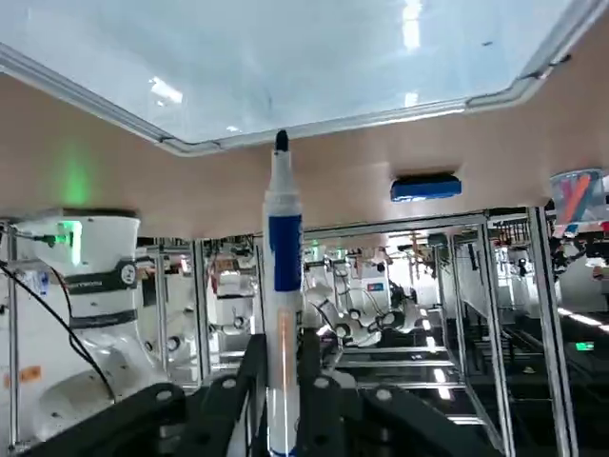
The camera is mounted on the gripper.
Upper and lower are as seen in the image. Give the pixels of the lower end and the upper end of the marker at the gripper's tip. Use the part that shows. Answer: x=282, y=455 and x=282, y=130
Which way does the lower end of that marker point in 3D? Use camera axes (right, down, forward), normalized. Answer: (-0.01, 0.98, 0.18)
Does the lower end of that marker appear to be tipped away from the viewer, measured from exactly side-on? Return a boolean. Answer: true
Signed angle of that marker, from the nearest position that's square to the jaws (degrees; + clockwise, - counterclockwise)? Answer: 1
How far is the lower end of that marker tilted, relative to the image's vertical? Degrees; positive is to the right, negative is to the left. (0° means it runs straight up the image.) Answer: 0
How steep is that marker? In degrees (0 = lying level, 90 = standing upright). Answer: 75 degrees
